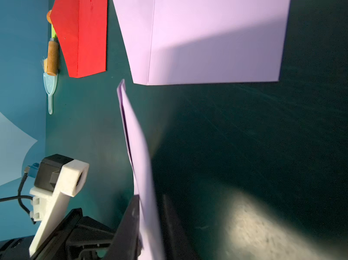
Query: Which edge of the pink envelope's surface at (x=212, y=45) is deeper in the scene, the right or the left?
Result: the left edge
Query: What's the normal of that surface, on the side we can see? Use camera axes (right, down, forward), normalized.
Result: x=-0.53, y=0.08, z=-0.84
